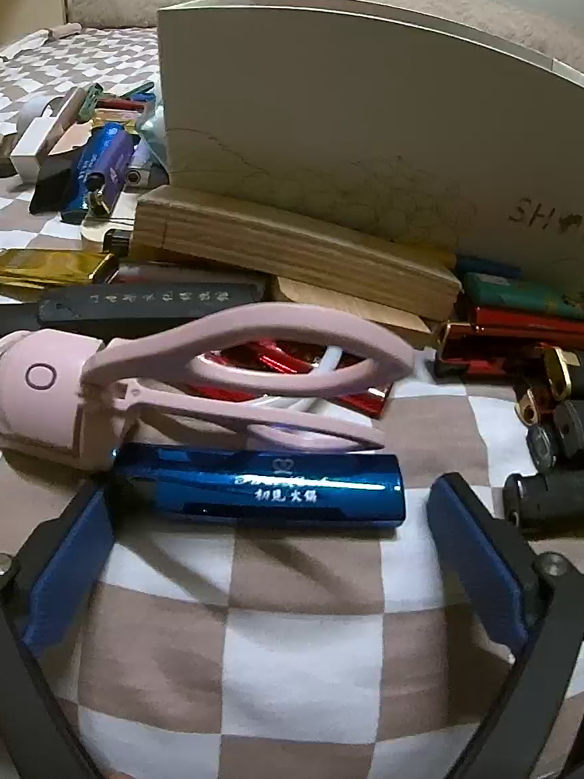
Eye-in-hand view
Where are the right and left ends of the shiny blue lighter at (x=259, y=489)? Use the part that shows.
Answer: (x=406, y=497) and (x=113, y=471)
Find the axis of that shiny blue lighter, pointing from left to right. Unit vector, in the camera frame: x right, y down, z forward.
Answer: [1.00, 0.08, 0.04]
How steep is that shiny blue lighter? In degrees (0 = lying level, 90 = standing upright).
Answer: 1 deg
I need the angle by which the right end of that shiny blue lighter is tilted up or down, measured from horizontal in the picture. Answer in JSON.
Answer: {"direction": "down", "degrees": 5}
